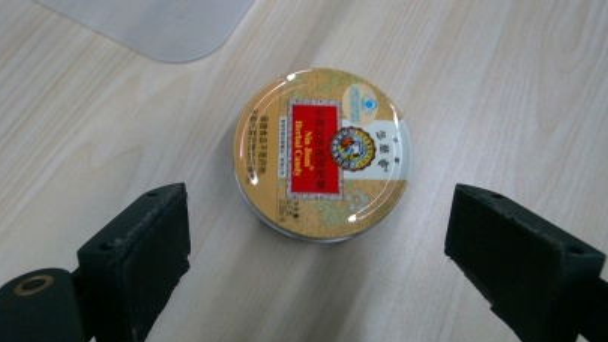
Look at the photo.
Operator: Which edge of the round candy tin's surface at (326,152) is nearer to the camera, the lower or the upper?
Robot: Lower
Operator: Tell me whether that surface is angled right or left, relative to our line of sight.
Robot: Right
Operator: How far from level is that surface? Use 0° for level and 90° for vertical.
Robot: 0°
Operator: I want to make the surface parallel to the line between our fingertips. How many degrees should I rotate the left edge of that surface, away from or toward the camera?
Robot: Turn it 2° away from the camera
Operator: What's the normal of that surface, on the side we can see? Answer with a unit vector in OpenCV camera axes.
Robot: x=0.07, y=-0.27, z=-0.96
